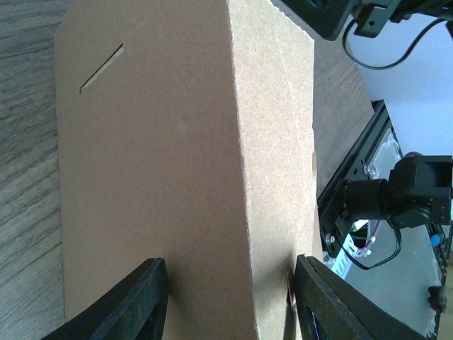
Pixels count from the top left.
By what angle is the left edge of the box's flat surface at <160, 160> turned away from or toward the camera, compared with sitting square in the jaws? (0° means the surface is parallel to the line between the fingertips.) Away from the camera by 45 degrees
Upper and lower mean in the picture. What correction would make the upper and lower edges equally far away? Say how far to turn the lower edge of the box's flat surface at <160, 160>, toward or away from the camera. 0 degrees
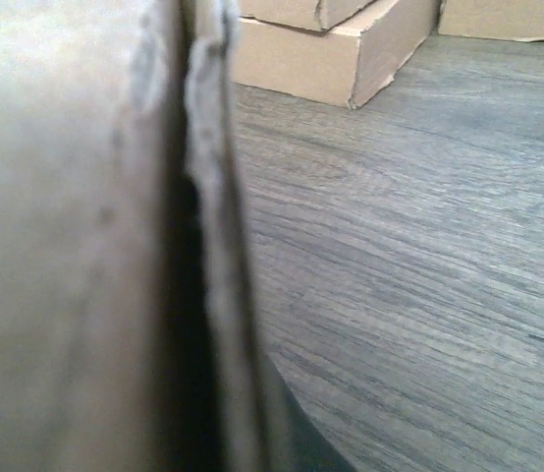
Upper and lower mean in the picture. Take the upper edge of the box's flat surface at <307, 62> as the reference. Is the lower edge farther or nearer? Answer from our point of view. Farther
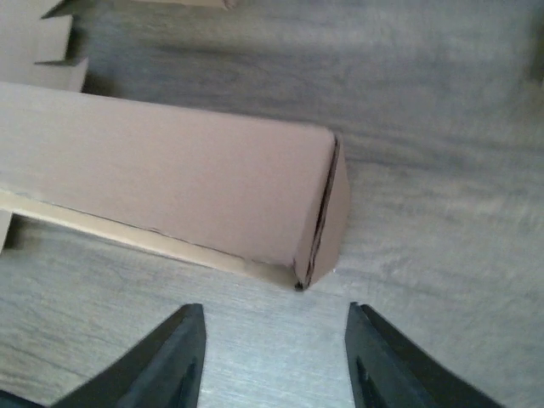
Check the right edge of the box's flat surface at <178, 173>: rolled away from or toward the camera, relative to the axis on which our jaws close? Toward the camera
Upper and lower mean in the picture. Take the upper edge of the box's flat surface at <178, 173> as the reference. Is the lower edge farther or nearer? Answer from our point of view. Nearer
